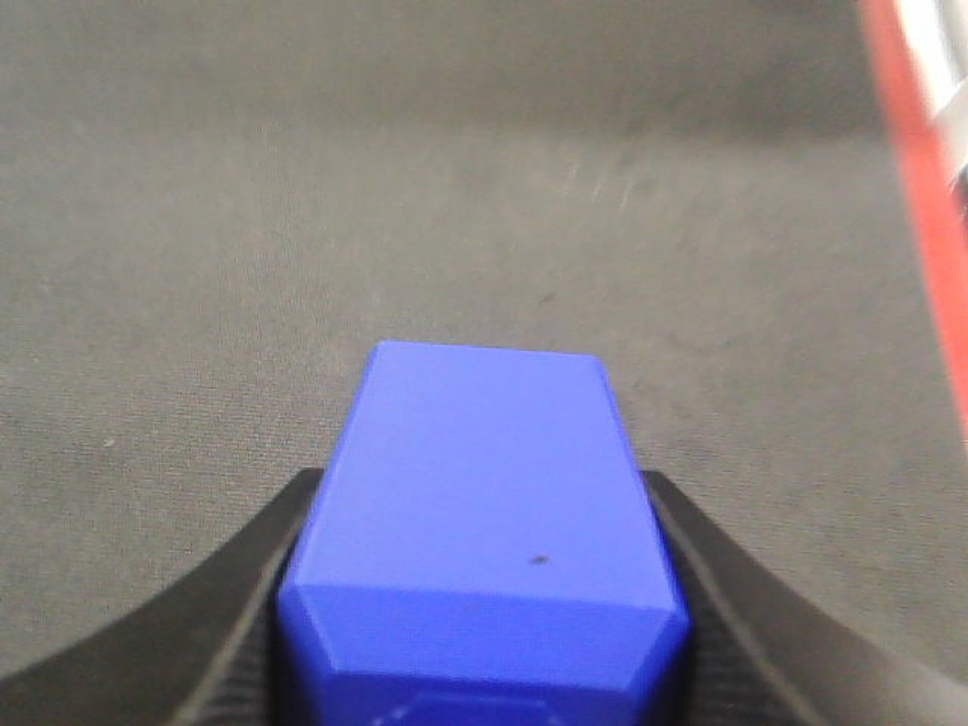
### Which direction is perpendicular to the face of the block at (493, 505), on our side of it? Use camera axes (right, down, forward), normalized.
[0.07, -0.89, -0.45]

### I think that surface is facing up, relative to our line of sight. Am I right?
yes

